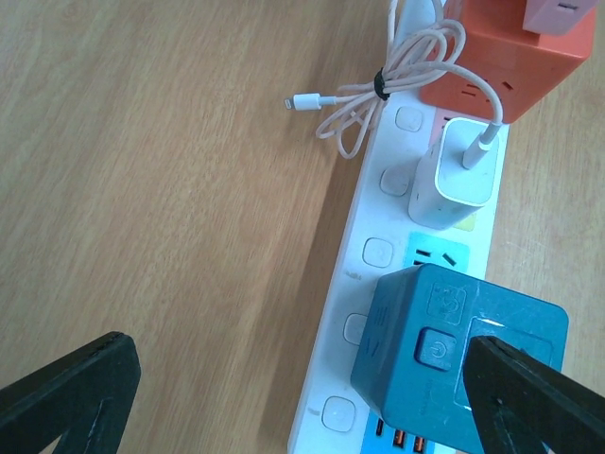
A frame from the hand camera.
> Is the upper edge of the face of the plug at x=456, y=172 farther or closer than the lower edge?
farther
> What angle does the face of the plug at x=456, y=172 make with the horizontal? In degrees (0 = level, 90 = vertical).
2°
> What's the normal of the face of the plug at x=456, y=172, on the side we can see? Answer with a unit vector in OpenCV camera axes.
[0.00, -0.26, -0.96]
